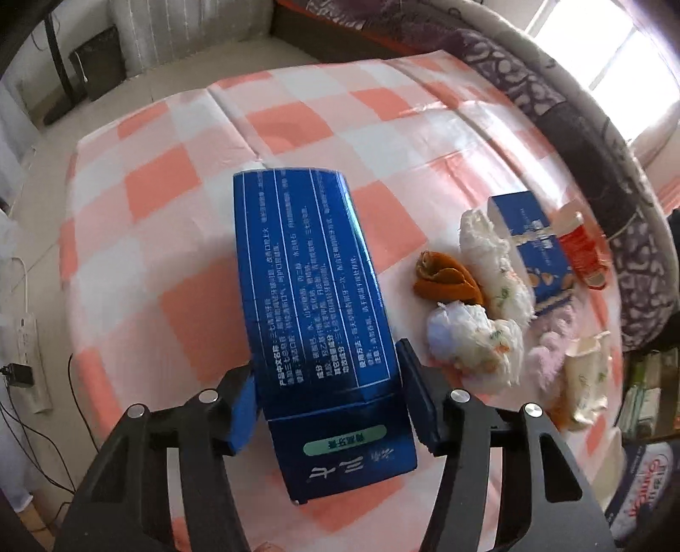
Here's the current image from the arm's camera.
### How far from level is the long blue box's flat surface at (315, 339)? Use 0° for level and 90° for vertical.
3°

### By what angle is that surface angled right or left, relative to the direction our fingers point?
right by 10°

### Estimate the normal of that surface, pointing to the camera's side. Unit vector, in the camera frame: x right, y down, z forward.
(0.18, -0.29, -0.94)

